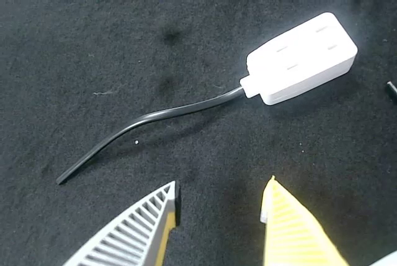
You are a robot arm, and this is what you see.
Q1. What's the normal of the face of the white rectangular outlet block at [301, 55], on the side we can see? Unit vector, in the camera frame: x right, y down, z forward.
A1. (-0.27, -0.23, -0.94)

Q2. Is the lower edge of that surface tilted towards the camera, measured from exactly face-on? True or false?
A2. True

